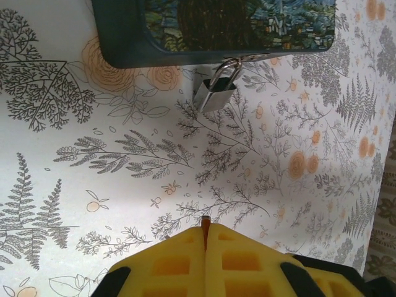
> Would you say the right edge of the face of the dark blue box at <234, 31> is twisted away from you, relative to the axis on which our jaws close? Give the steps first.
Normal (right, down, forward): x=0.58, y=0.15, z=-0.80
Line between the fingertips: x=1.00, y=-0.02, z=-0.02
Result: Yes
